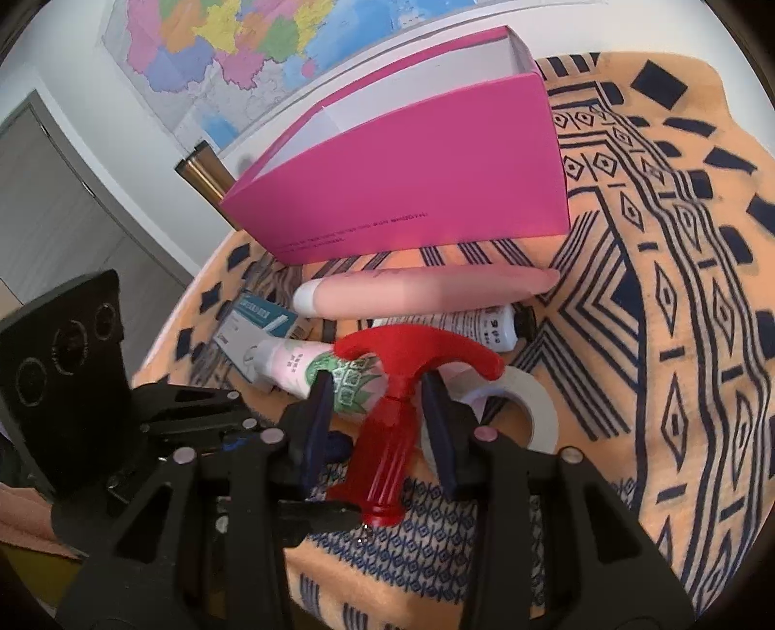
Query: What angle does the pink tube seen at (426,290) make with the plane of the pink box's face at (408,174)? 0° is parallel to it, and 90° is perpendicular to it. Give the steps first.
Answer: Ends: right (559,281); left (292,301)
Axis, left to right (right, down, forward): x=0.84, y=-0.03, z=-0.54
Other normal: x=-0.29, y=0.86, z=-0.42
Result: 3°.
